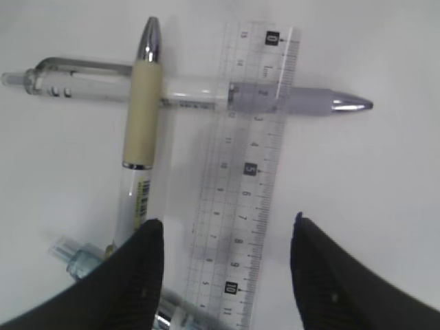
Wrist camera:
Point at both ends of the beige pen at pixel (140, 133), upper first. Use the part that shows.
(151, 16) and (129, 247)

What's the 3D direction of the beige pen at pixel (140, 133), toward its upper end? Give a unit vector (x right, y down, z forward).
(0.12, -0.98, -0.13)

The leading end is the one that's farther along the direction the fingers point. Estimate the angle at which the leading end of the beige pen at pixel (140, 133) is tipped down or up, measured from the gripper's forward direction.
Up by 74°

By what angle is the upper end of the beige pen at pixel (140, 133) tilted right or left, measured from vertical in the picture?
Right by 6°

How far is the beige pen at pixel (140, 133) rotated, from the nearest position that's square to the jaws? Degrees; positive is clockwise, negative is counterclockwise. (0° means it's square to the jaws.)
7

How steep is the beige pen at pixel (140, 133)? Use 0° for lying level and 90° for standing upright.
2°

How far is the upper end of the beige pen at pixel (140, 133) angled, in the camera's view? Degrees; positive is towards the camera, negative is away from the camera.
4

